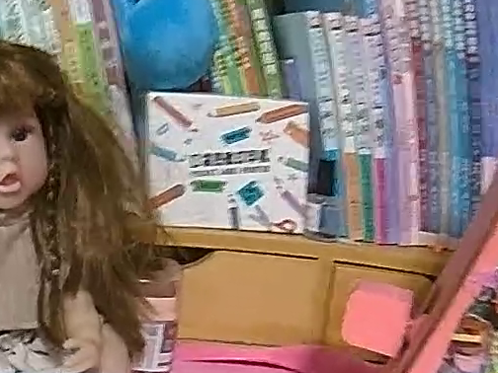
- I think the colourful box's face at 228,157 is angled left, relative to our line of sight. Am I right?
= No
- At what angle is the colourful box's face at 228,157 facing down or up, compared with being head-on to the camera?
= 4° down
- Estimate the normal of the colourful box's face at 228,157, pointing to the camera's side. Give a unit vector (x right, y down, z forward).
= (0.22, 0.11, -0.97)
